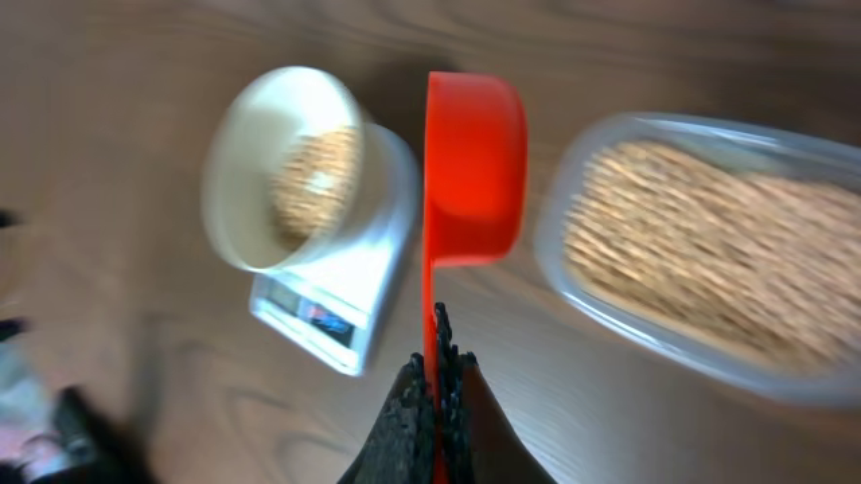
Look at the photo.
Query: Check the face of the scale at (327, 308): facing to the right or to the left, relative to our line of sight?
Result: left
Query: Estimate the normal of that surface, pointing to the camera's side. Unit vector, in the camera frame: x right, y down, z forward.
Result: [-0.53, 0.00, -0.85]
